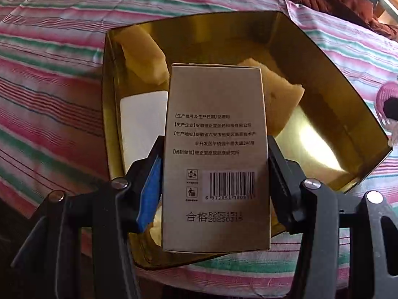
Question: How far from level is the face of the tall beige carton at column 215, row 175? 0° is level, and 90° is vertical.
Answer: 12°.

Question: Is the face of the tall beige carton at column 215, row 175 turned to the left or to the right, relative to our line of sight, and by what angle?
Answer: 5° right.

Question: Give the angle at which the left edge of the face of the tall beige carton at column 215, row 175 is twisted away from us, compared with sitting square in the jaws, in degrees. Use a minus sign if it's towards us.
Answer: -4

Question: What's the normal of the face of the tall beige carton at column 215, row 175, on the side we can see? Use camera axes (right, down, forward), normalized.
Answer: (0.01, -0.23, -0.97)

